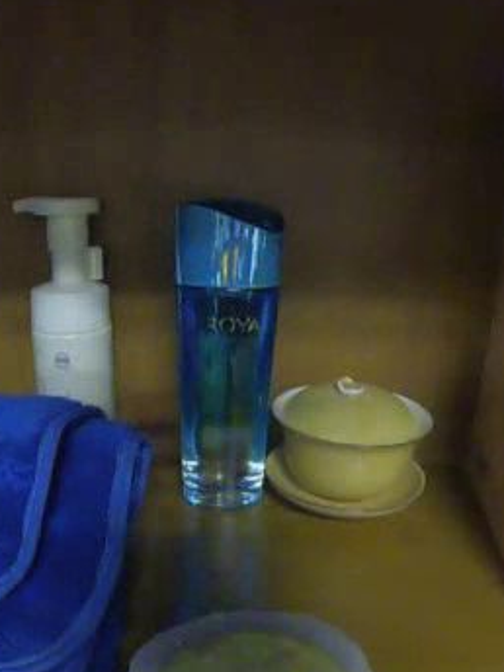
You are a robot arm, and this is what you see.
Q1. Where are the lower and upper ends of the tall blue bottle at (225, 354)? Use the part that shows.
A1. (223, 509) and (228, 200)

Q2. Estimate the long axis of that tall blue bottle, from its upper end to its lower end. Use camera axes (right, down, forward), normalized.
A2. x=-0.03, y=0.94, z=0.34

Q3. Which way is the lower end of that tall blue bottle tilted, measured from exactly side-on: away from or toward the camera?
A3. Away.

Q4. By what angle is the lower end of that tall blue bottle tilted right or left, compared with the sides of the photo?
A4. Left by 1°.

